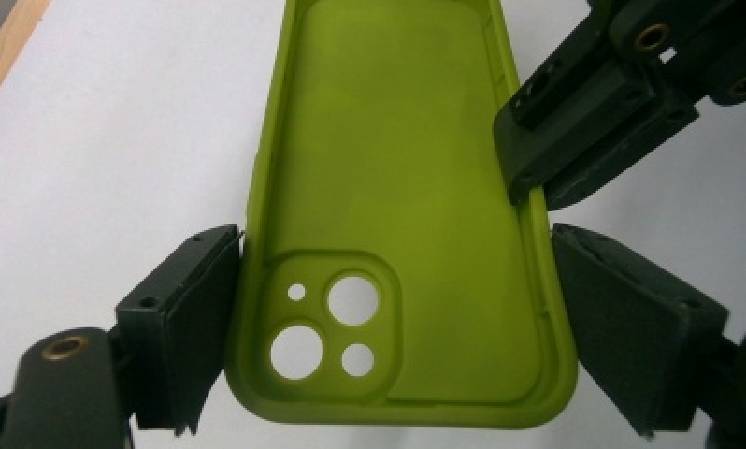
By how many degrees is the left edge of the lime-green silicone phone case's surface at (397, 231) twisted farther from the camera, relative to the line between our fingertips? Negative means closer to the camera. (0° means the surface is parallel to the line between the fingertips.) 1
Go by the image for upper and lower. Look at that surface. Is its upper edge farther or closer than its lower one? Farther
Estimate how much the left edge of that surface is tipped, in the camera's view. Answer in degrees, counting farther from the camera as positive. -6
